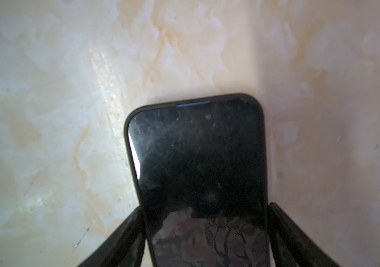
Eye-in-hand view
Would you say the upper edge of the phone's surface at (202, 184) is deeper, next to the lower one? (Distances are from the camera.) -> no
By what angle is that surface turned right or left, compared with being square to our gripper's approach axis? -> right by 2°
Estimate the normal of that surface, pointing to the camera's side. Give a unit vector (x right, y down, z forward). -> [-0.06, 0.21, -0.98]
